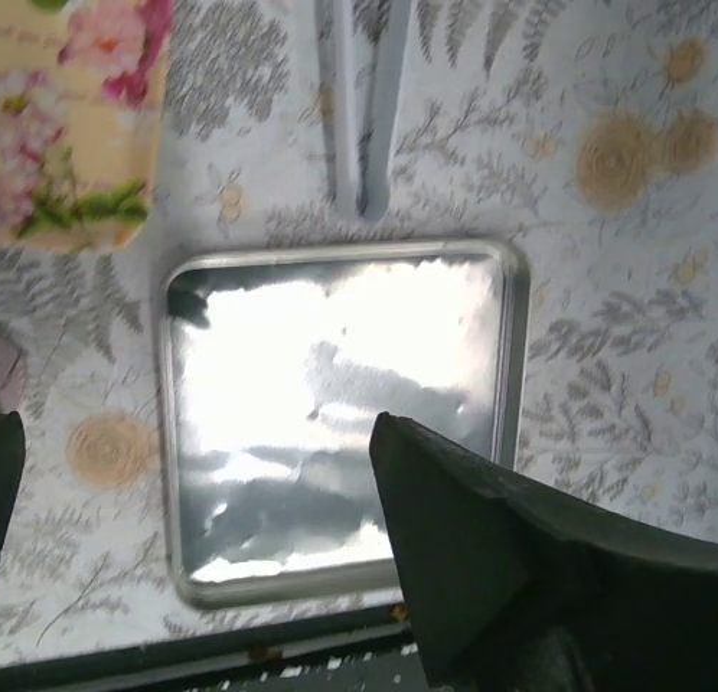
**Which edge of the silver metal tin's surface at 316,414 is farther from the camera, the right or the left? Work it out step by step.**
Normal (right, down, forward): (0.38, 0.24, -0.90)
Result: right

